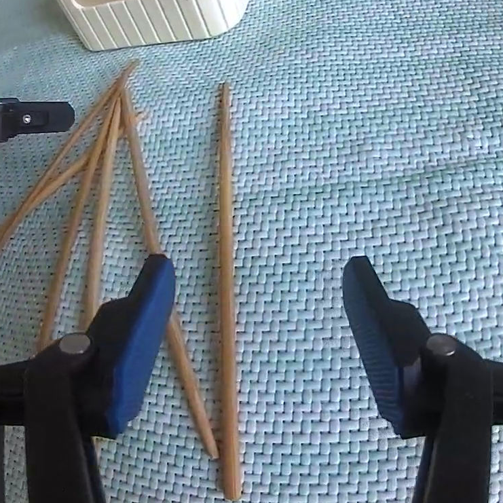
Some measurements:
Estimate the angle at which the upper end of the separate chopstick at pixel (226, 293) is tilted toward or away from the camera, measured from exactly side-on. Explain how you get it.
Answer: Ends: upper (226, 83); lower (233, 500)
Axis, lower to upper (right, down, forward): (-0.04, -0.91, 0.41)
Result: away from the camera by 24 degrees
